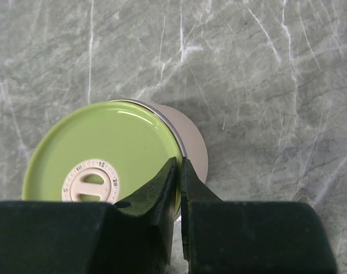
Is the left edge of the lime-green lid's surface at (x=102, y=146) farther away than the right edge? Yep
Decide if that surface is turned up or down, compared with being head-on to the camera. Up
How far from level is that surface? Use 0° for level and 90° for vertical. 16°
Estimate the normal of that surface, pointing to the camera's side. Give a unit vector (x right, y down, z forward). [-0.26, -0.16, -0.95]
